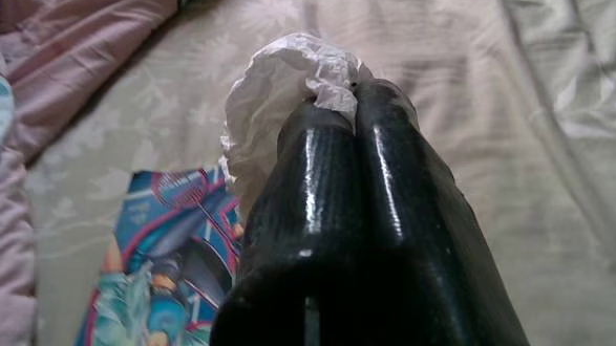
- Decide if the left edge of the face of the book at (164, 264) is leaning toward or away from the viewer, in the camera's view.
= away from the viewer
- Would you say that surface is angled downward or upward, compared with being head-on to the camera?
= upward
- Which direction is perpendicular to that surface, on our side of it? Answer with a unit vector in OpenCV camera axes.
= (-0.17, -0.61, -0.77)
